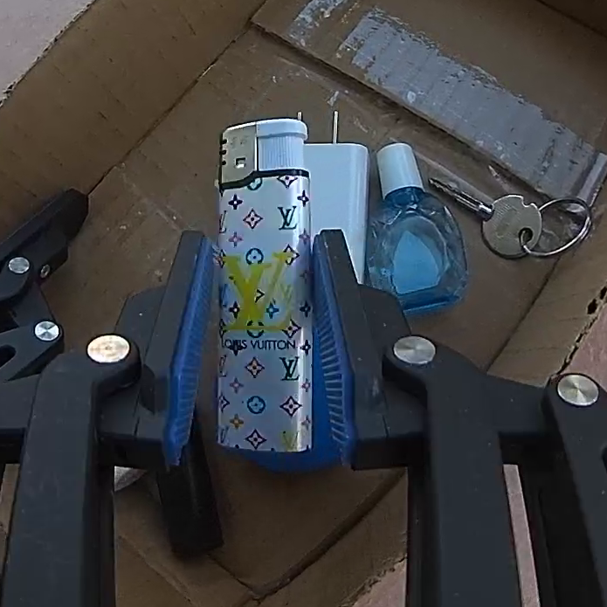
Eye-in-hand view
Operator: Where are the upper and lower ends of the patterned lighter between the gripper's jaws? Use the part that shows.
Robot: (267,119) and (263,461)
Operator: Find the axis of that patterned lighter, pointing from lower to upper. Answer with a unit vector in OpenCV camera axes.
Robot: [0.01, -1.00, -0.09]
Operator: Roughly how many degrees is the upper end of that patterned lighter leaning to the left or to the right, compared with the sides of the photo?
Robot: 1 degree right
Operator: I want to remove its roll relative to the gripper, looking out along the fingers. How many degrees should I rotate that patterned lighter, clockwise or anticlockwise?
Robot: turn it 1 degree anticlockwise
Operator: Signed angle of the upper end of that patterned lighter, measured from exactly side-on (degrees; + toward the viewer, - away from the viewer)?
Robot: 4
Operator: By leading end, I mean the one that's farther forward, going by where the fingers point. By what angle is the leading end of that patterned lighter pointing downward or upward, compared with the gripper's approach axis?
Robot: 59 degrees up
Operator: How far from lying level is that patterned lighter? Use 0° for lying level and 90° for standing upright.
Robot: 13 degrees
